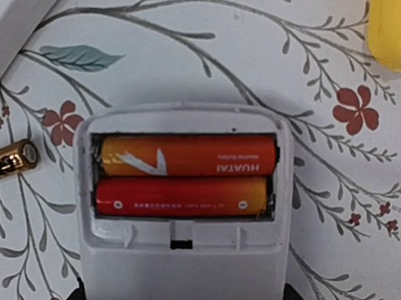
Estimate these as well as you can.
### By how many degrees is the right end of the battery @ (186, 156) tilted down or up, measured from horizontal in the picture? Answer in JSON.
{"direction": "none", "degrees": 0}

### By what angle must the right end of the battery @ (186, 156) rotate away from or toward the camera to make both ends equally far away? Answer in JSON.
{"turn": "away", "degrees": 5}

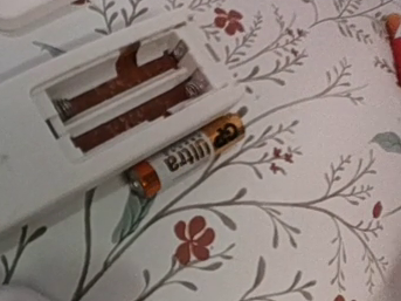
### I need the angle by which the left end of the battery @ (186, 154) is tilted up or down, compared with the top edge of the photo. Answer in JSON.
{"direction": "down", "degrees": 30}

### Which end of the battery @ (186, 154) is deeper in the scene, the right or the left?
right

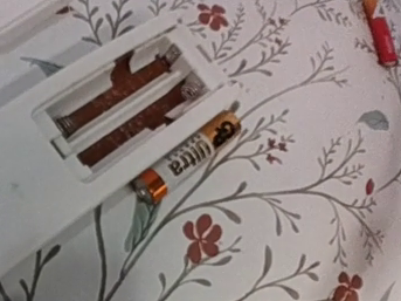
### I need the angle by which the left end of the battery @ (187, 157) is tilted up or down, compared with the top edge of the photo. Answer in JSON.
{"direction": "down", "degrees": 39}

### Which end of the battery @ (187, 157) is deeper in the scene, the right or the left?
right

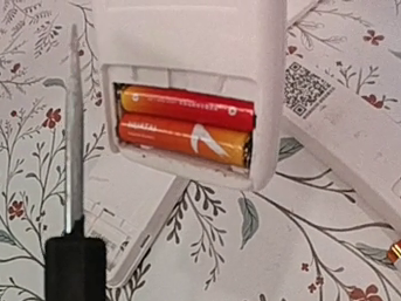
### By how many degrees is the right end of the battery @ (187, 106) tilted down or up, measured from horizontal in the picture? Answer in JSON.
{"direction": "down", "degrees": 9}

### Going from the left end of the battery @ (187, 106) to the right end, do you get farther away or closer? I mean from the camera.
closer

